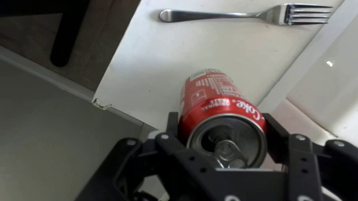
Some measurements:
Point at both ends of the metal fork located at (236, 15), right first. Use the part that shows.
(330, 15) and (158, 16)
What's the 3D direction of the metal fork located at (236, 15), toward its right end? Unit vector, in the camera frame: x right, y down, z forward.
x=1.00, y=-0.01, z=0.01
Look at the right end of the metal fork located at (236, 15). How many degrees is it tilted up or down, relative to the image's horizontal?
0 degrees
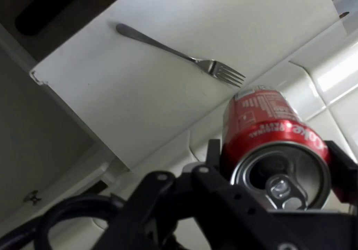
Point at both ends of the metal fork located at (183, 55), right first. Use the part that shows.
(243, 81) and (115, 26)
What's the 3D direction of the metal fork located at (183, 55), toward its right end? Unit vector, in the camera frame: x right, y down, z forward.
x=0.93, y=0.36, z=0.02
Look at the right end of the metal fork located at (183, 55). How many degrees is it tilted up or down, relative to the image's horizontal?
23 degrees down
